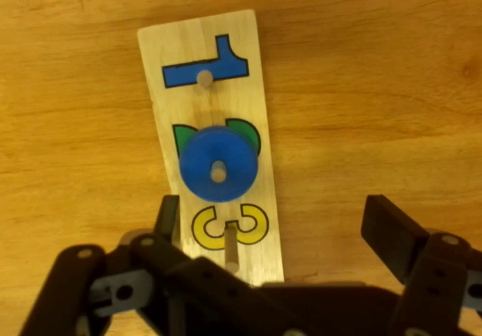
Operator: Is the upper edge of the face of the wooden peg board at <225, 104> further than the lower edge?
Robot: No
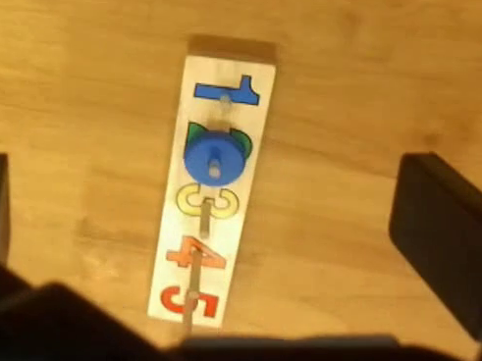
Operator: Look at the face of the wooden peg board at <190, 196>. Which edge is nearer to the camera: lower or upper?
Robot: Upper
